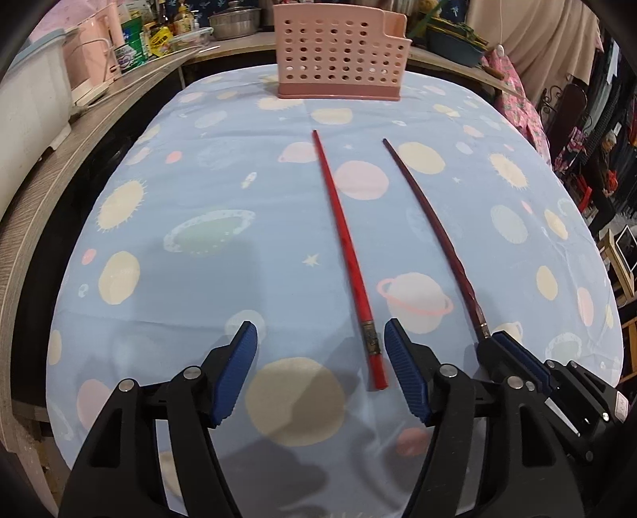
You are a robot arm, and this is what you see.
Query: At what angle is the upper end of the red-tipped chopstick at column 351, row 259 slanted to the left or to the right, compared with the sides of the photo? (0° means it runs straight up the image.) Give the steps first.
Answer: Ends: upper column 313, row 130; lower column 381, row 389
Result: 15 degrees left
